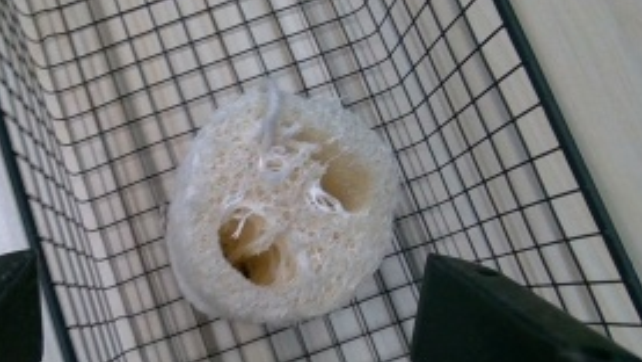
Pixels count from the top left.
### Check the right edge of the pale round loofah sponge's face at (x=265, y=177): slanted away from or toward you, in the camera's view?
away

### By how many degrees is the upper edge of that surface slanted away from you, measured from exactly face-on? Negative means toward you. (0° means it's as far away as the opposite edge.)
1

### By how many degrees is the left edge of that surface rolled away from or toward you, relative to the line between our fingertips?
5 degrees toward

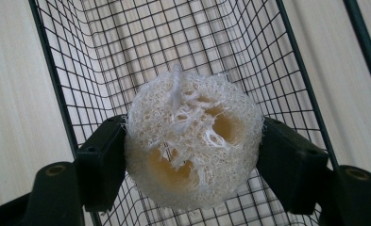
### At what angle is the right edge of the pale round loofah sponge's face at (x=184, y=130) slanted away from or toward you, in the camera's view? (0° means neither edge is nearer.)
5 degrees away

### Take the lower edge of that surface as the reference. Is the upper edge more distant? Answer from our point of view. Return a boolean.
false

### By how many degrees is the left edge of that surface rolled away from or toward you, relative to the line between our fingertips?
1 degree toward

